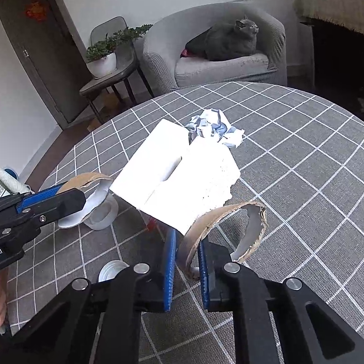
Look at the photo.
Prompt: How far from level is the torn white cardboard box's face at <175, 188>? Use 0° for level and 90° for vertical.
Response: 21°

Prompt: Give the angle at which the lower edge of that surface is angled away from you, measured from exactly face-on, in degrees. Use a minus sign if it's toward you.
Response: -28

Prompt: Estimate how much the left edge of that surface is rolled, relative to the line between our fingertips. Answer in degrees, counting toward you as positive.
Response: 0

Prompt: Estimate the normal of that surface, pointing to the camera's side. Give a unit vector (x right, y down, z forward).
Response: x=-0.01, y=-0.49, z=-0.87

